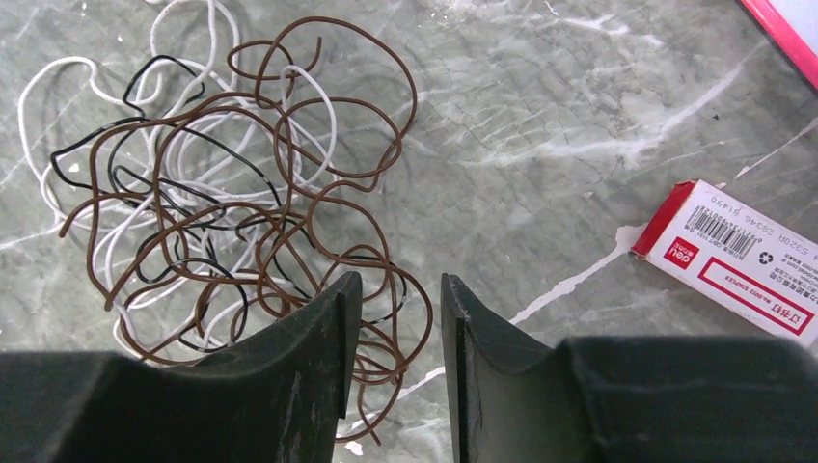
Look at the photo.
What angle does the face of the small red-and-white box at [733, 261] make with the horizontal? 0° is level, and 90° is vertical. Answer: 2 degrees
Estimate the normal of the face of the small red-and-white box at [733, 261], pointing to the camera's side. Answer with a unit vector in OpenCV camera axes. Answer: (-0.18, 0.07, -0.98)
